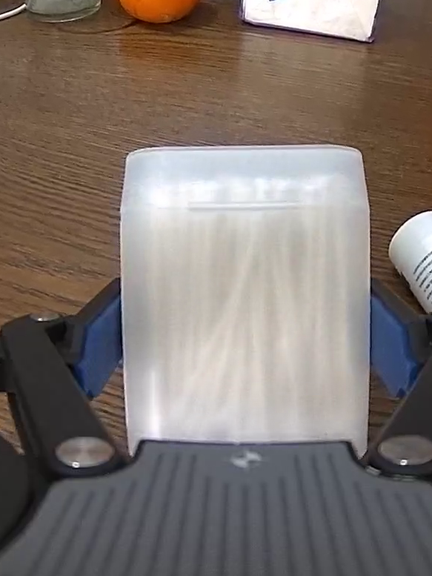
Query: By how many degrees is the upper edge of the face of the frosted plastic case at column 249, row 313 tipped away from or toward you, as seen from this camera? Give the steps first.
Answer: Normal (right, down, forward): x=-0.01, y=0.02, z=-1.00
Result: 4° toward me
